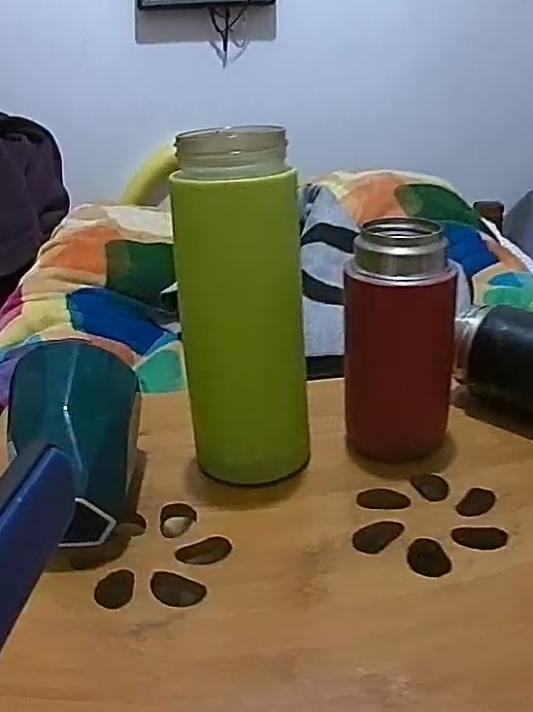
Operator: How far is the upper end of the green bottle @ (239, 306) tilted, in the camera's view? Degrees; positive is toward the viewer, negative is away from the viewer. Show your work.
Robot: Ends: upper (225, 128); lower (258, 484)
Axis, lower to upper (right, down, forward): (-0.07, -0.90, -0.43)
Result: 23
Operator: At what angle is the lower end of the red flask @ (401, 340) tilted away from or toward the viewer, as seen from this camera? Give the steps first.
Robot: Ends: lower (400, 461); upper (400, 218)
Axis, upper to lower (right, down, forward): (0.08, 0.90, 0.42)
Result: 25° away from the viewer.
